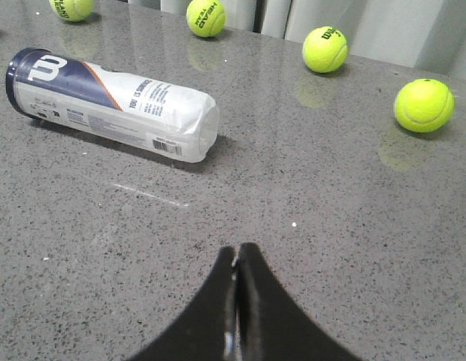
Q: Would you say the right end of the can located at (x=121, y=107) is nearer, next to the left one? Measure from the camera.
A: yes
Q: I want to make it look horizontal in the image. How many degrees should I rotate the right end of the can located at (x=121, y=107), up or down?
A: turn it up by 18°
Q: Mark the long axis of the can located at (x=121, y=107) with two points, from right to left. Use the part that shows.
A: (x=216, y=137) and (x=6, y=71)
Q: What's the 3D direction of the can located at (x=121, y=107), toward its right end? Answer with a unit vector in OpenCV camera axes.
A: (0.93, 0.31, -0.19)
